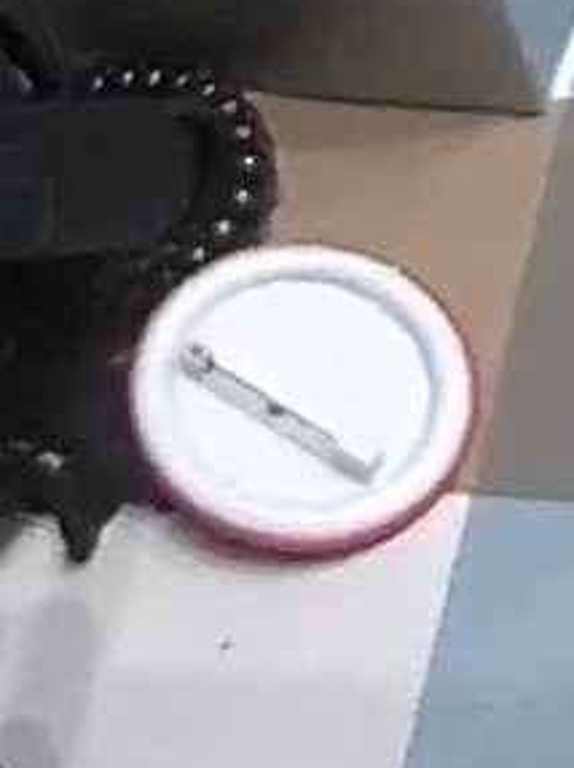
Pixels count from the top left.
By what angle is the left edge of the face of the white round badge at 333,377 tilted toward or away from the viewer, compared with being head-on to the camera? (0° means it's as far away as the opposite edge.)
Away from the viewer by 4°.
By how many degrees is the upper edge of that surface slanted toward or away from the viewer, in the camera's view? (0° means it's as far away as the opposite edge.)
Away from the viewer by 27°.
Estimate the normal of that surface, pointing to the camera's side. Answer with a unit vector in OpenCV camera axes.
[-0.08, -0.45, -0.89]
